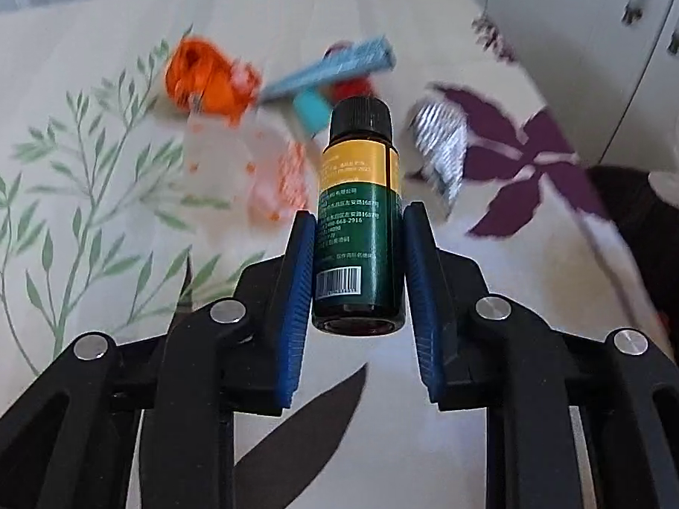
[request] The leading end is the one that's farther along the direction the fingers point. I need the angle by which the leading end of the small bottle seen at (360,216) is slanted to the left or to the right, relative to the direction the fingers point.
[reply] 2 degrees left
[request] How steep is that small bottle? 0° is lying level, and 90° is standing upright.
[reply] 8 degrees
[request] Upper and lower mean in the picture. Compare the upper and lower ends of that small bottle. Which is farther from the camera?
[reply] upper
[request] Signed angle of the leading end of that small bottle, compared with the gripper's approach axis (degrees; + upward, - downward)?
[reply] 33
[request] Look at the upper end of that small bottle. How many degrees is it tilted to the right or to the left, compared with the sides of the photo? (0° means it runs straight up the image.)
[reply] 2 degrees left
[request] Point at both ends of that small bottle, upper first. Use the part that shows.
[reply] (356,96) and (364,335)
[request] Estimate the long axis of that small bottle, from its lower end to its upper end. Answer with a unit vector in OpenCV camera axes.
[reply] (0.00, -0.92, 0.40)
